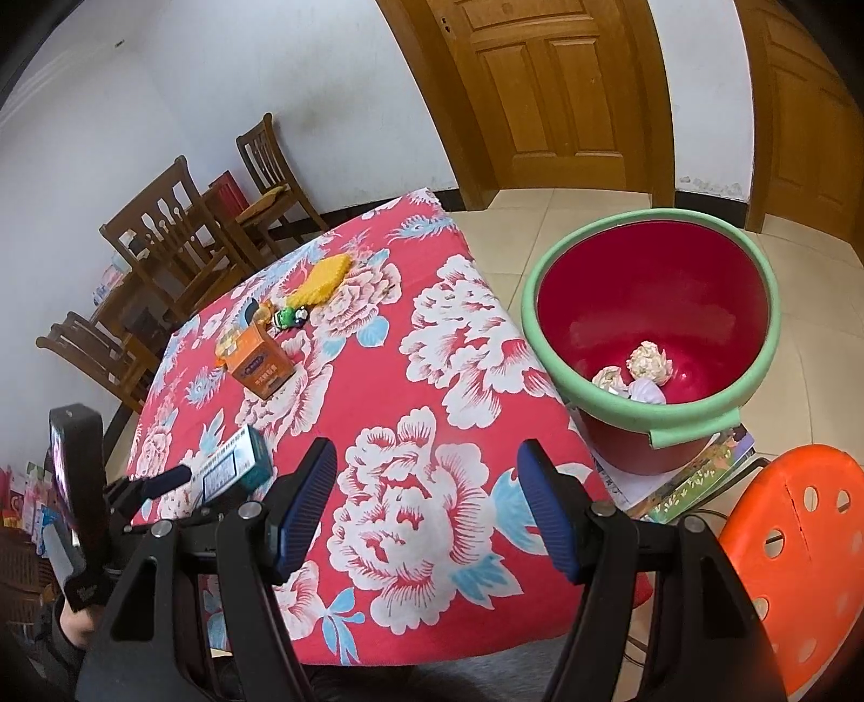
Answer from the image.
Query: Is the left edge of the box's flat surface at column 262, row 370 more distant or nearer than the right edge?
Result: Nearer
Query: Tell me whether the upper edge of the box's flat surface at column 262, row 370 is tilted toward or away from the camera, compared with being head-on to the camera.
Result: Toward the camera
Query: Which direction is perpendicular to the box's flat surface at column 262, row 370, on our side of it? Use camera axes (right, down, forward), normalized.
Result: [0.59, 0.44, -0.68]
